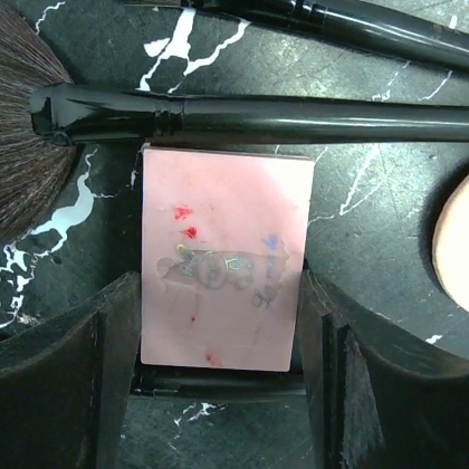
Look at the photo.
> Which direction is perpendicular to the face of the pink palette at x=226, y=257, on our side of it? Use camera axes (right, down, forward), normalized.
(0.00, 0.27, -0.96)
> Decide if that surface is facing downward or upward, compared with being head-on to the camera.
downward
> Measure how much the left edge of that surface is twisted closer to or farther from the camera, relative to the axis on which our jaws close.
0 deg
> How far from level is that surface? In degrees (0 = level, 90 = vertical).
2 deg
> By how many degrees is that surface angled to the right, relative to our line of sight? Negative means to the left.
-1
